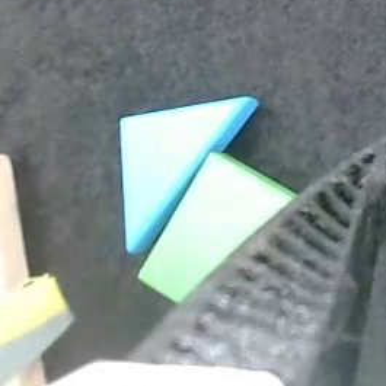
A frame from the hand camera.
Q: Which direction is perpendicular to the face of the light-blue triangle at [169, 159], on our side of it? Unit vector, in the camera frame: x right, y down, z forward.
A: (-0.42, 0.00, -0.91)
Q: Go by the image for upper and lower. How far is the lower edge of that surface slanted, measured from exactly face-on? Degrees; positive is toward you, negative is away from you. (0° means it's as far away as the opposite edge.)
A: 3
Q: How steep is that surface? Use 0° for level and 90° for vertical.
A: 1°.
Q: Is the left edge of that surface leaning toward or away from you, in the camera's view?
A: Away.
